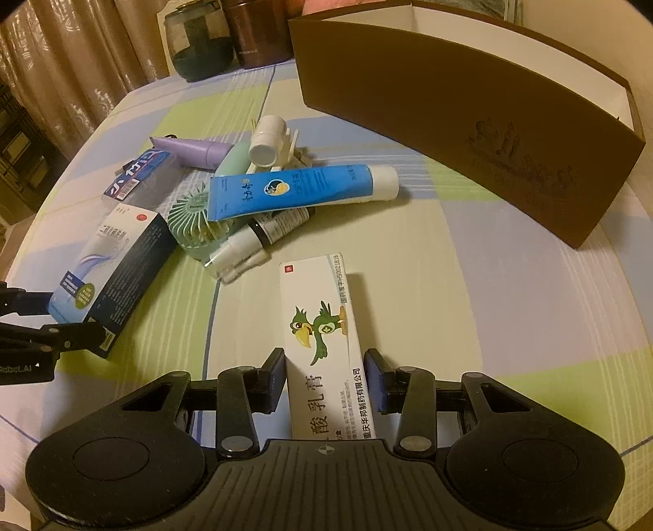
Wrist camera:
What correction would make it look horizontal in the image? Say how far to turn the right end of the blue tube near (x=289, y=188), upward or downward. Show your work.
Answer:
Ends: right (x=373, y=178); left (x=206, y=203)
Result: Turn it down by 8°
